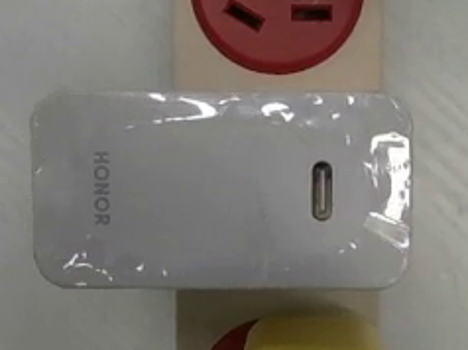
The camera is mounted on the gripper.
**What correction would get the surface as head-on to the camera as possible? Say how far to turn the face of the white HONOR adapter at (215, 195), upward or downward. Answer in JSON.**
{"turn": "down", "degrees": 2}

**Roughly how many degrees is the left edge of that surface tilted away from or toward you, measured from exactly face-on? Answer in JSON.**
{"direction": "away", "degrees": 7}

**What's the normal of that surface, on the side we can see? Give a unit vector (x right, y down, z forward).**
x=-0.10, y=-0.07, z=-0.99

